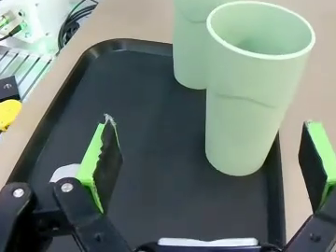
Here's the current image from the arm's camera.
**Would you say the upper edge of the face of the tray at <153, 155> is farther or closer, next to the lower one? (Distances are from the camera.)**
Farther.

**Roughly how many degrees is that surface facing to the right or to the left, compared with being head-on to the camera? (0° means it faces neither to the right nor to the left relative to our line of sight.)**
2° to the left.

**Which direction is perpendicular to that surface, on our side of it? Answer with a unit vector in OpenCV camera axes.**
[0.01, -0.67, -0.74]

